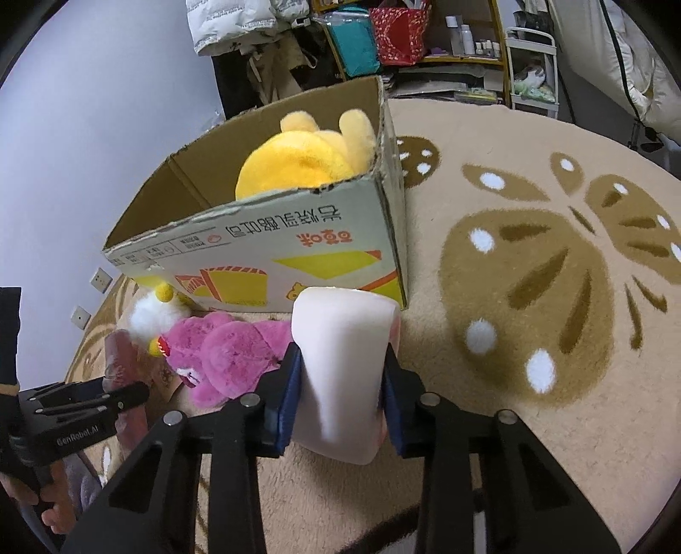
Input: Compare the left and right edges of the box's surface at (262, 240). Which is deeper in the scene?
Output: The left edge.
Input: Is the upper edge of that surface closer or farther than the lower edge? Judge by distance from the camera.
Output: Closer.
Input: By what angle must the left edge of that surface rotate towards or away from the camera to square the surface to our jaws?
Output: Turn it 6° towards the camera.
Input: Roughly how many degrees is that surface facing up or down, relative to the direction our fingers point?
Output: 45° down.
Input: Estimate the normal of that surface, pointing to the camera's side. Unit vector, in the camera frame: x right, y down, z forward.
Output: x=-0.10, y=0.85, z=-0.51
